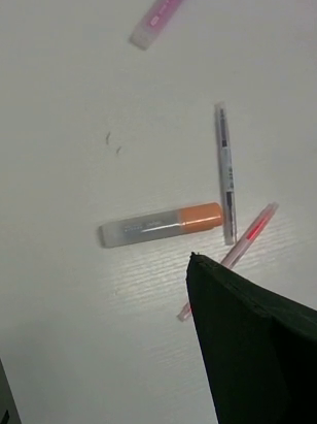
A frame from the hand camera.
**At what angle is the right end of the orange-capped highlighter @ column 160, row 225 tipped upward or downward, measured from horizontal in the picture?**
11° upward

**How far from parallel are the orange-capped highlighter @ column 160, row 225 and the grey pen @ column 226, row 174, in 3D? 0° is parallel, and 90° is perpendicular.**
80°

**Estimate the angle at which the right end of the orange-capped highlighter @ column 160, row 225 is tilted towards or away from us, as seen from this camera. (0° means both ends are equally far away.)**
12° away from us

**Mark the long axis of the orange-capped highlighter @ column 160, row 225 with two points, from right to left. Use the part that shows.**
column 222, row 214 and column 101, row 236

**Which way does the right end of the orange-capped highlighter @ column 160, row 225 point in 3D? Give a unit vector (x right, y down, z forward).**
[0.96, -0.18, 0.20]

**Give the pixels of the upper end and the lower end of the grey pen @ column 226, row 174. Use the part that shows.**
column 220, row 102 and column 232, row 244

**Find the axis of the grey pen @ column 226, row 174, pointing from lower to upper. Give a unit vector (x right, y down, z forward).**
[-0.04, -0.97, 0.22]

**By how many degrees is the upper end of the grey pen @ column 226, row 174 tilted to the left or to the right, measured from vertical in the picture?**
5° to the left

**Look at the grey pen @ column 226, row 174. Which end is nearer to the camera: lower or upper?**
the lower end

